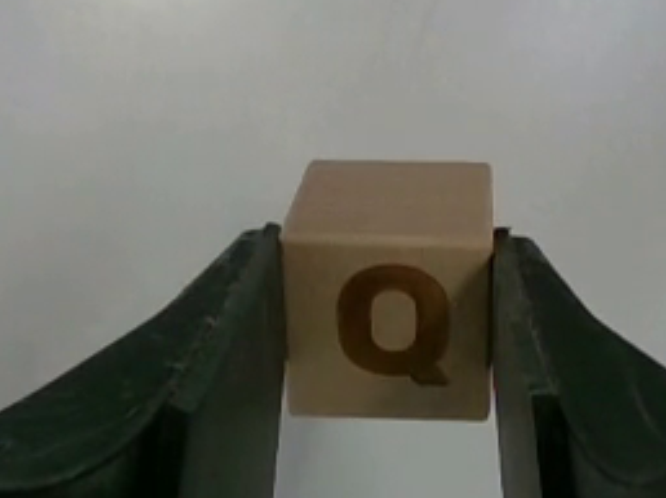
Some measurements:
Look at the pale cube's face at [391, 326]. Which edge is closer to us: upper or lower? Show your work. Normal (right, down, forward): (-0.13, 0.40, -0.91)
Result: the upper edge
